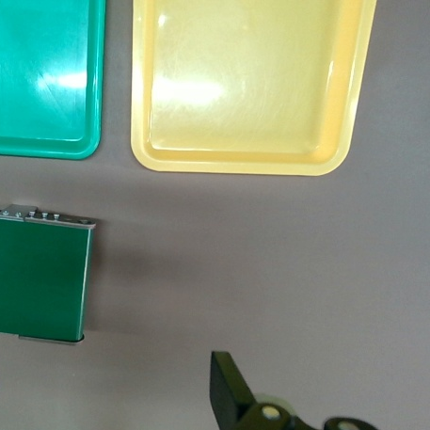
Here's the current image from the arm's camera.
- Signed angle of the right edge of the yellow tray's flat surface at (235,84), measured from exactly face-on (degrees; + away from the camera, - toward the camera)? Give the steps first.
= Normal (right, down, forward): [0.20, 0.24, -0.95]
Result: 14
